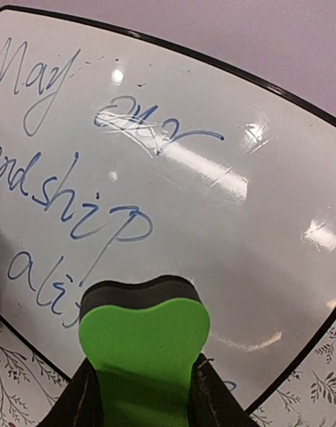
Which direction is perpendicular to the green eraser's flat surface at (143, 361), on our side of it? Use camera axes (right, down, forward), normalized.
[0.14, 0.13, -0.98]
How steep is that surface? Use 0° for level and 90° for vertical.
40 degrees.
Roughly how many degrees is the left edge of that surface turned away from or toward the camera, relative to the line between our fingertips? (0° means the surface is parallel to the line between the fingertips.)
Toward by 3 degrees.
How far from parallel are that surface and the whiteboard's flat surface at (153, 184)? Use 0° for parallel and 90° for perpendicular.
25 degrees.
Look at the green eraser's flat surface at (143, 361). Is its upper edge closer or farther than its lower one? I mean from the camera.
Closer.
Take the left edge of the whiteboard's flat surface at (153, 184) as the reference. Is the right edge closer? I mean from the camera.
Yes.
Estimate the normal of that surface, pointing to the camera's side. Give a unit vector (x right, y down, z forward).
[-0.29, 0.08, -0.95]
